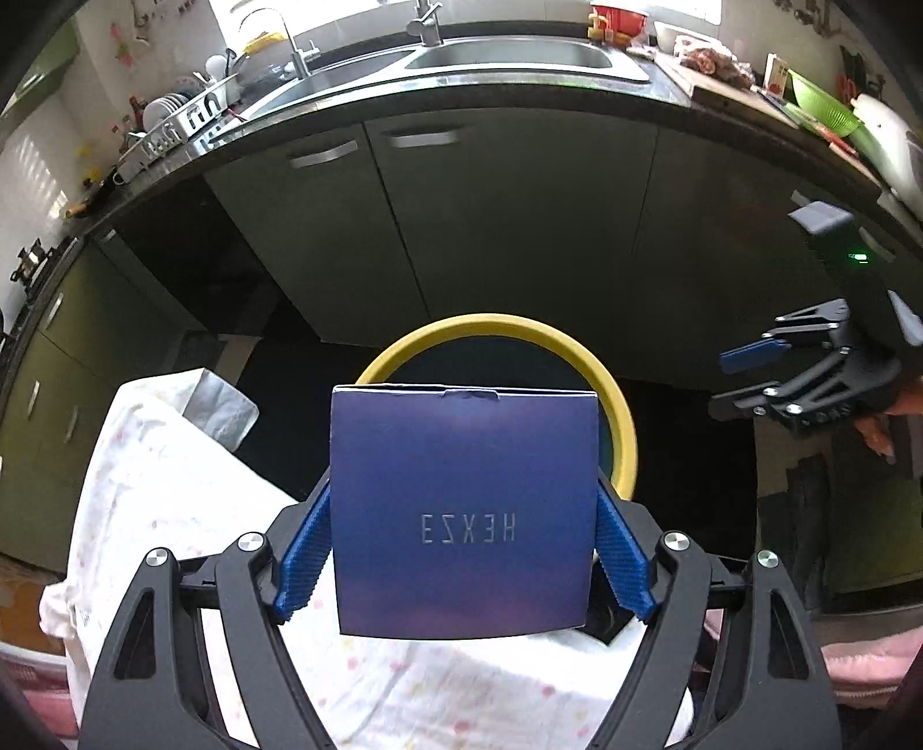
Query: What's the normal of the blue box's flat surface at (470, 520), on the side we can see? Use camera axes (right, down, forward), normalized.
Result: [0.08, -0.15, -0.99]
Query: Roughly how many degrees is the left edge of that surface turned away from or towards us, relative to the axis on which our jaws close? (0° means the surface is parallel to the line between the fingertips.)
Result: Towards by 3 deg
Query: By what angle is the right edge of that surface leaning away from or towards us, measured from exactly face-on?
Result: Away by 6 deg
